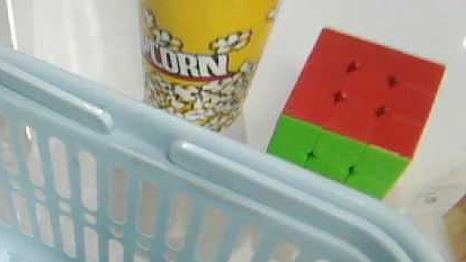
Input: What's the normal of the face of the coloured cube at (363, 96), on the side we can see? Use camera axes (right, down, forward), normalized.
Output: [0.17, -0.59, -0.79]
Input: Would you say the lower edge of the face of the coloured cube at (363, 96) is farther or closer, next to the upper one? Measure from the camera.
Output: closer
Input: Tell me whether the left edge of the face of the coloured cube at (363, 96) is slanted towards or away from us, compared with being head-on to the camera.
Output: towards us
